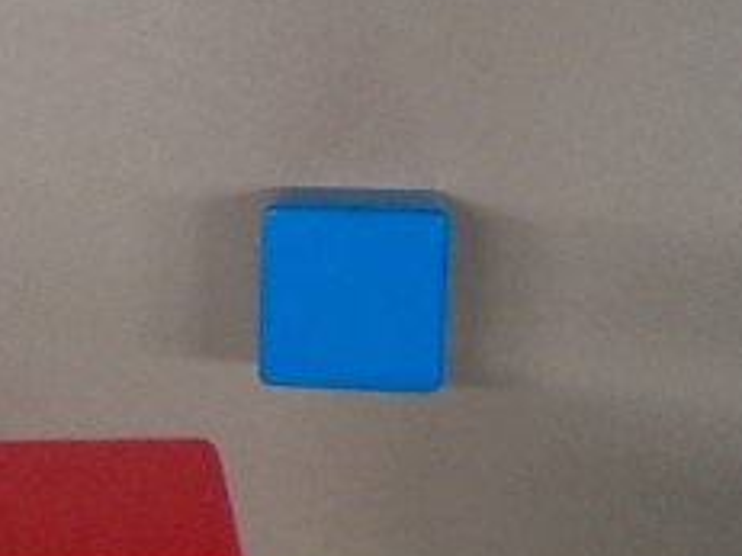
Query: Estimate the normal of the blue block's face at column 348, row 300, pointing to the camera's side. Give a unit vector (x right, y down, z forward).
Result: (-0.02, 0.18, -0.98)
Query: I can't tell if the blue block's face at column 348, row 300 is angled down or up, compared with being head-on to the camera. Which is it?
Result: down
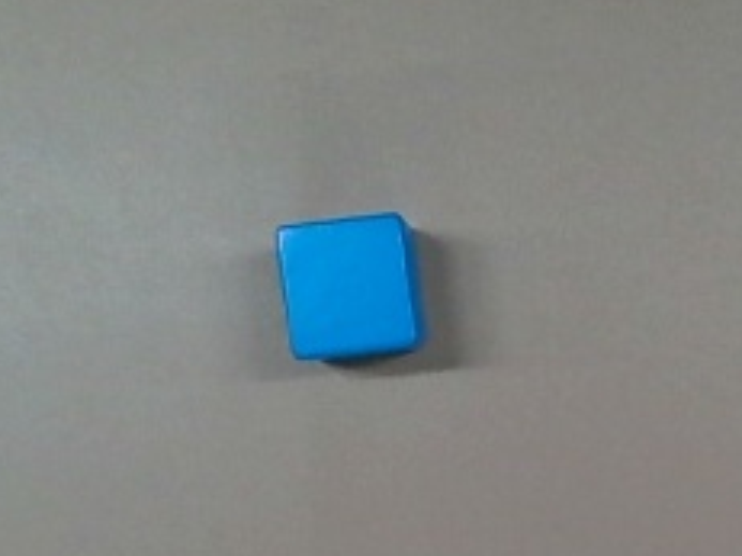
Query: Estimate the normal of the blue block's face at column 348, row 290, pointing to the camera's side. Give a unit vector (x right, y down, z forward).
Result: (-0.14, -0.07, -0.99)
